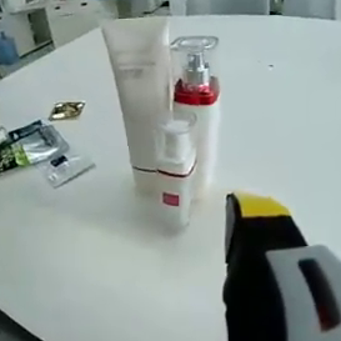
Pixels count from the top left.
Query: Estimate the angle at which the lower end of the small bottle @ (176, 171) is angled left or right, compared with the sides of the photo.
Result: Right by 1 degree
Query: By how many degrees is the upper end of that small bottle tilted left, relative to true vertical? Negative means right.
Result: 1
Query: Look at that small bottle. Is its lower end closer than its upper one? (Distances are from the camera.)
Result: No
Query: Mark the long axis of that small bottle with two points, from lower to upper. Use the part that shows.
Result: (175, 230) and (173, 111)
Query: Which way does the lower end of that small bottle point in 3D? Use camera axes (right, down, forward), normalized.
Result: (0.04, 0.80, 0.59)
